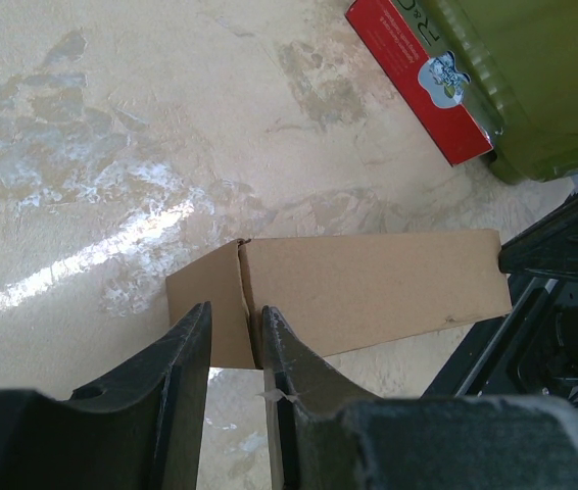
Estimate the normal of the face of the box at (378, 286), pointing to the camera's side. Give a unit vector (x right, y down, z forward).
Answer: (0.54, -0.24, -0.80)
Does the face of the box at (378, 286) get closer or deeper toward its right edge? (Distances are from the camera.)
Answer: Deeper
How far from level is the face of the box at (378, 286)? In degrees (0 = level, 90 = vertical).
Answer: 0°
